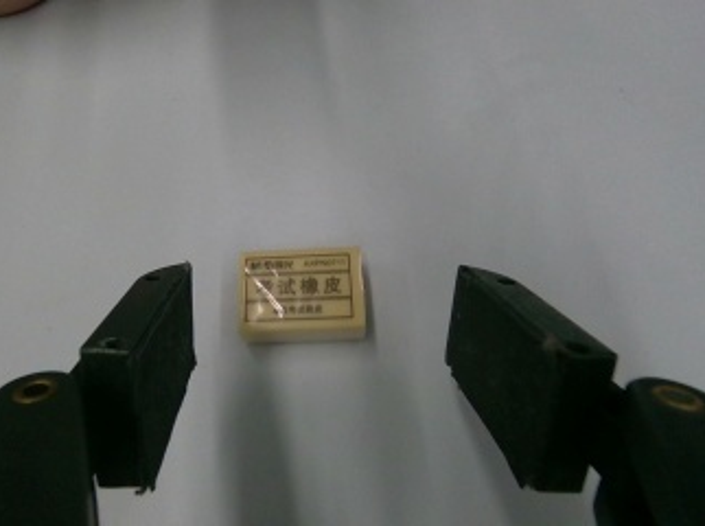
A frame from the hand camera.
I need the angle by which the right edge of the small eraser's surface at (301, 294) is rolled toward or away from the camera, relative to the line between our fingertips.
Toward the camera by 6°

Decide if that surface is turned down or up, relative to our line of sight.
Up

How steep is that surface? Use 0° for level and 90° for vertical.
0°

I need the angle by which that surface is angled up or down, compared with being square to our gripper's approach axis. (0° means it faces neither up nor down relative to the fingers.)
Up by 41°

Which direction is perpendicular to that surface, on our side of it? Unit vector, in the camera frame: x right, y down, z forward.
[0.06, -0.39, -0.92]

